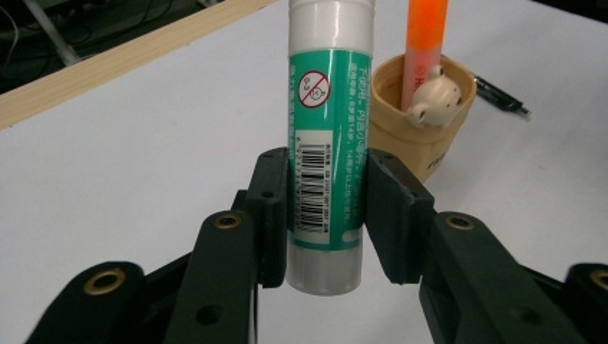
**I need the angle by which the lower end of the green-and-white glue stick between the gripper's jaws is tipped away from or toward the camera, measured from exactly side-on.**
9 degrees away.

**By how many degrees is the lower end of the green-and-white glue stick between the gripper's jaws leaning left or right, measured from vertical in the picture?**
2 degrees left.

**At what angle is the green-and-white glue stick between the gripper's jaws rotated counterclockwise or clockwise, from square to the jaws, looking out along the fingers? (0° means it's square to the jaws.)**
1 degree clockwise.

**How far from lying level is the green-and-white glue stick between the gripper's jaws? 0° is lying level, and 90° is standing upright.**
47 degrees.

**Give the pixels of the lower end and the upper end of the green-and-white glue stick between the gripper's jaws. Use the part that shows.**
[324, 296] and [332, 0]

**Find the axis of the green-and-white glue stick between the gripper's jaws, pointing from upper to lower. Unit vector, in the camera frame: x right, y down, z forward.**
(-0.01, 0.98, 0.19)

